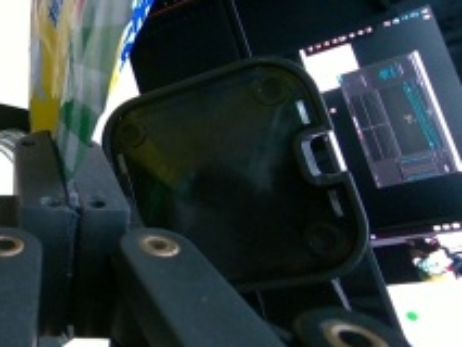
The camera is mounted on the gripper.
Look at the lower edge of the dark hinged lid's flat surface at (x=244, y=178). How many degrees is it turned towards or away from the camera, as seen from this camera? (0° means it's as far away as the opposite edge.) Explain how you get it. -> Normal (right, down, forward): [-0.09, -0.02, -1.00]
Result: Towards by 1°.
